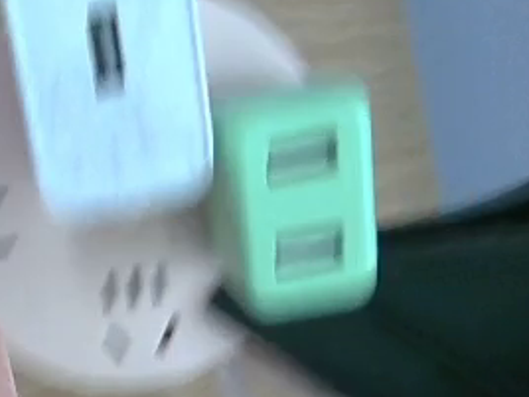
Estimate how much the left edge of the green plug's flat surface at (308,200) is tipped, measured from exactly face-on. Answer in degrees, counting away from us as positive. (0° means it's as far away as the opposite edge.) -18
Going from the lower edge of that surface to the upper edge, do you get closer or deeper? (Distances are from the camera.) closer
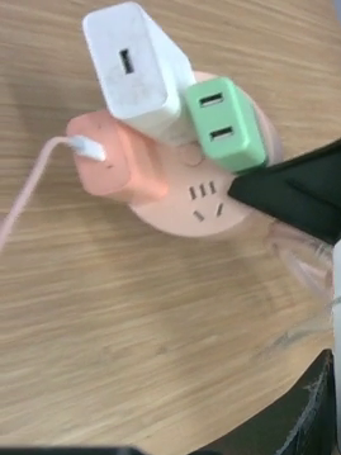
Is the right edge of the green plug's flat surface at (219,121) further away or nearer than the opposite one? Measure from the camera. nearer
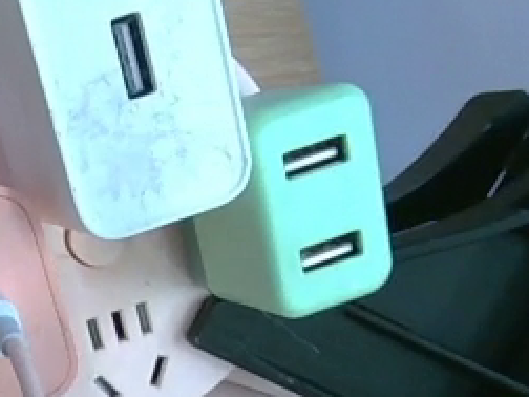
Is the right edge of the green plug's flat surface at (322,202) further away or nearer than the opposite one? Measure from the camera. further away
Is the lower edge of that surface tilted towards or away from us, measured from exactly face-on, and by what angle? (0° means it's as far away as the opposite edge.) 6 deg away from us
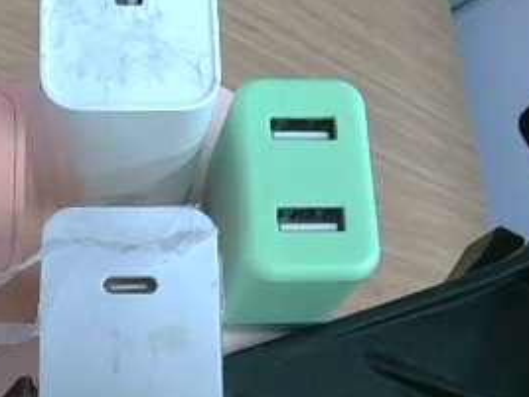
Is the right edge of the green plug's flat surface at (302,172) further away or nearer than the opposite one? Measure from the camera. further away
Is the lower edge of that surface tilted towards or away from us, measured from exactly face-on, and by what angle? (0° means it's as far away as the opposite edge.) 21 deg towards us
